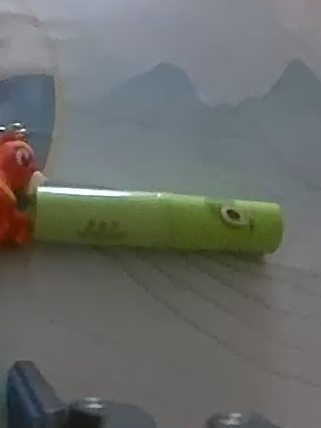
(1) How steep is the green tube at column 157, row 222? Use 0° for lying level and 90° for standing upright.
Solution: 0 degrees
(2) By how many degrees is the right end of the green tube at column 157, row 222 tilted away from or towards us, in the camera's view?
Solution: away by 18 degrees
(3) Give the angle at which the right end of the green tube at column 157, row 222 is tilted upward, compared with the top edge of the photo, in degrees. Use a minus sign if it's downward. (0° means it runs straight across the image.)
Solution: -4
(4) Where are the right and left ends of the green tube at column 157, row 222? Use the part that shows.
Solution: column 282, row 232 and column 31, row 212
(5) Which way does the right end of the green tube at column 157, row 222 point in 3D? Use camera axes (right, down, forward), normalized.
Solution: [0.95, 0.07, 0.29]
